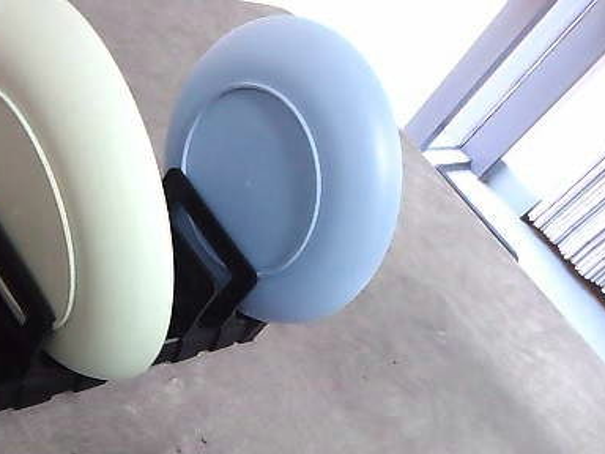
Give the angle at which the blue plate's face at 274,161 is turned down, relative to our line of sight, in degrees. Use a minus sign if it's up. 4
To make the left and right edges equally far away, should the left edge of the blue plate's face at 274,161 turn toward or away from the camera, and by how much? turn it 43 deg toward the camera
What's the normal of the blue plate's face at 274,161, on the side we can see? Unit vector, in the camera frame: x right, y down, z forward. x=-0.65, y=0.11, z=-0.75
